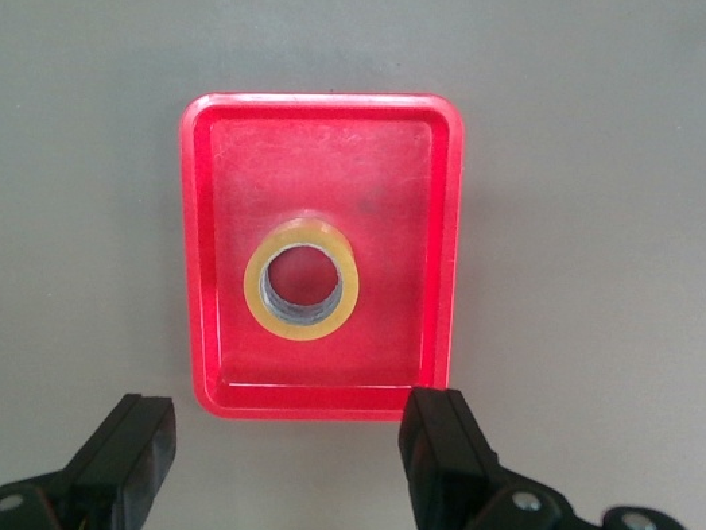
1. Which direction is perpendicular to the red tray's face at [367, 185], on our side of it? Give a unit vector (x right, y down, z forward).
x=0.04, y=0.28, z=-0.96
